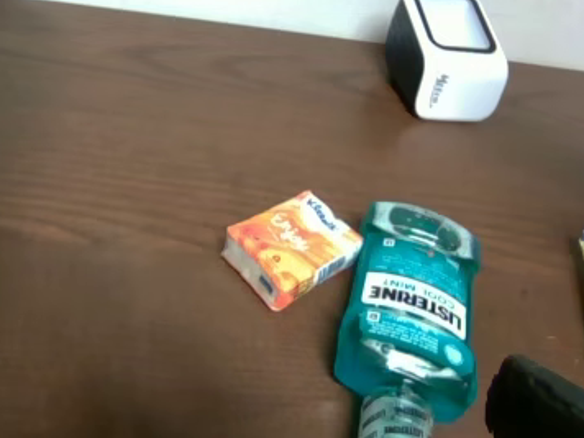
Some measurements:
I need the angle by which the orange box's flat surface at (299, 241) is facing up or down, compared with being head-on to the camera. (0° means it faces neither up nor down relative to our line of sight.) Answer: up by 42°
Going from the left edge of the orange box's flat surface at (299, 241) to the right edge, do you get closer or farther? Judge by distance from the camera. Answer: farther
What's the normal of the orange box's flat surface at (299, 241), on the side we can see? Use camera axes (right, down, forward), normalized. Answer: x=0.27, y=-0.67, z=-0.69
